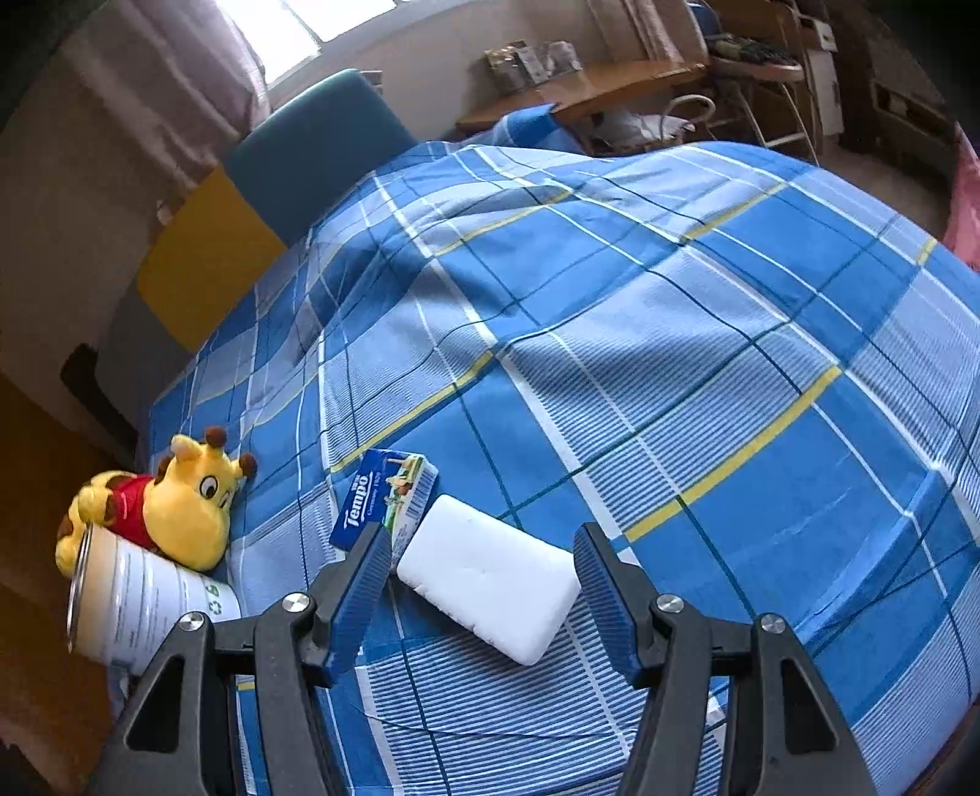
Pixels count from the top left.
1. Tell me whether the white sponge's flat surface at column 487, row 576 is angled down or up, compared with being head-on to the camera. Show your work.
Normal (right, down, forward): x=-0.45, y=-0.55, z=-0.70
Result: up
